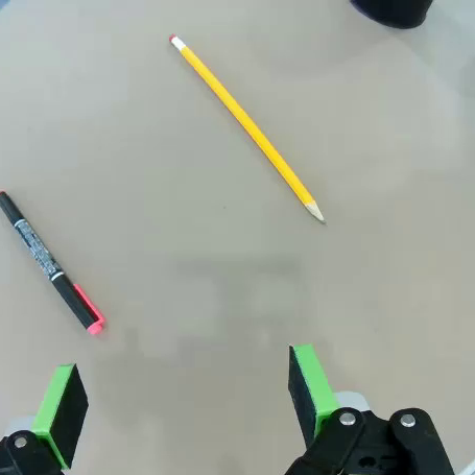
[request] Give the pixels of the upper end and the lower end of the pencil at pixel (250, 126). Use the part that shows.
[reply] (170, 36) and (323, 222)
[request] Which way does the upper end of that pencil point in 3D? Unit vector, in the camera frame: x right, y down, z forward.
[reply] (-0.57, -0.82, 0.12)
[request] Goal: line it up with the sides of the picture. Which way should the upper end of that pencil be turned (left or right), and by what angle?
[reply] Turn it 39 deg right.
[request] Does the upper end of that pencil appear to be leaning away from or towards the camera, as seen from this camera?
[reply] Away.
